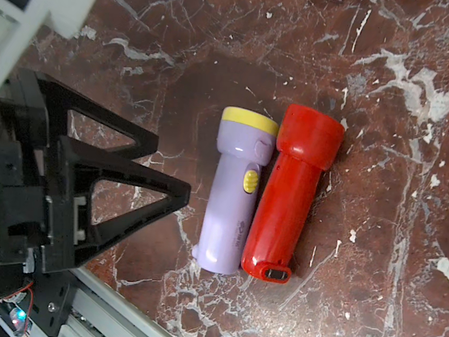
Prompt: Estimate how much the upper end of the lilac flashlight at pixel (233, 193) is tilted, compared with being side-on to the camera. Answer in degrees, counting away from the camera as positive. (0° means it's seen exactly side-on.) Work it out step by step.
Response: Ends: upper (253, 111); lower (214, 272)
Axis, lower to upper (right, down, forward): [0.26, -0.96, -0.01]
Result: -4

